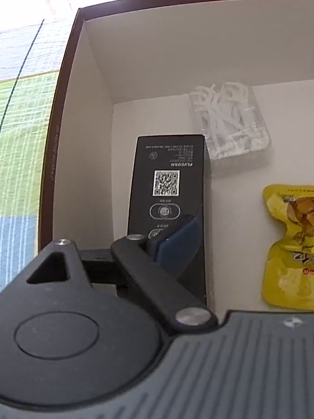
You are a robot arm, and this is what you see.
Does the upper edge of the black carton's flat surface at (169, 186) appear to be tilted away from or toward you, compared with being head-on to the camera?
Away from me.
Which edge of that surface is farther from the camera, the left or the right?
The left edge.
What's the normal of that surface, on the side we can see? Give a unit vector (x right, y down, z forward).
x=-0.17, y=-0.37, z=-0.91
